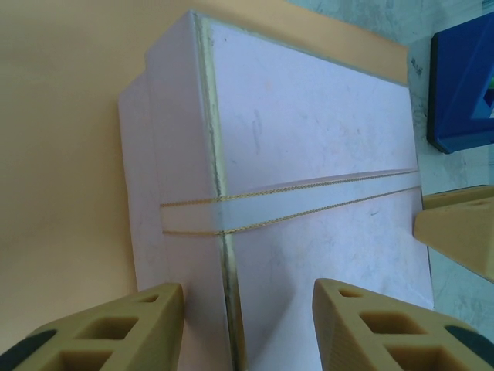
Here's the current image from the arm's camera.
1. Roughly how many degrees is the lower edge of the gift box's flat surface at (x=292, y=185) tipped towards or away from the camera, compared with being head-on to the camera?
towards by 4°
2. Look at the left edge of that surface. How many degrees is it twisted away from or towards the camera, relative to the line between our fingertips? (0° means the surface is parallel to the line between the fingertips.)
towards by 40°
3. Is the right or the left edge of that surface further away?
right
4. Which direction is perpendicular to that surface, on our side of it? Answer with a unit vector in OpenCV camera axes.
[0.65, -0.05, -0.76]
